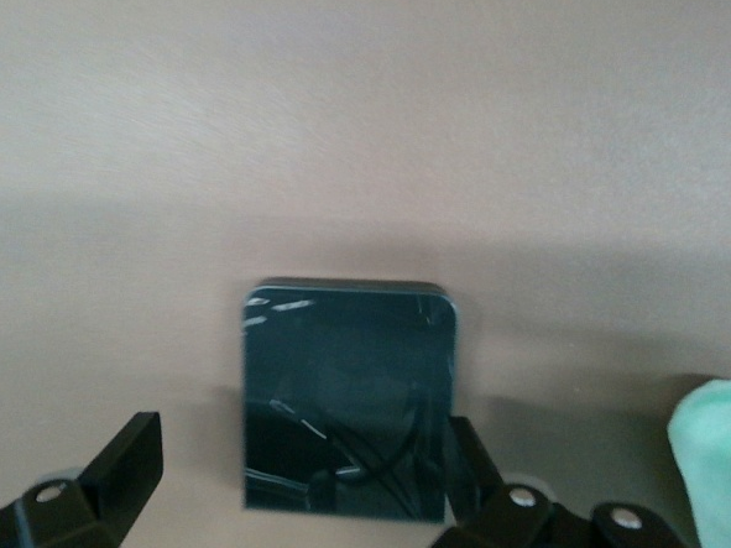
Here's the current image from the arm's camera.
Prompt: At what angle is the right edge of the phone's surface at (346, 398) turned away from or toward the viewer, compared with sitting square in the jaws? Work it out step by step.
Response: Normal (right, down, forward): (-0.01, 0.14, -0.99)
Line between the fingertips: (1.00, -0.01, 0.06)
Result: 4° toward the viewer.

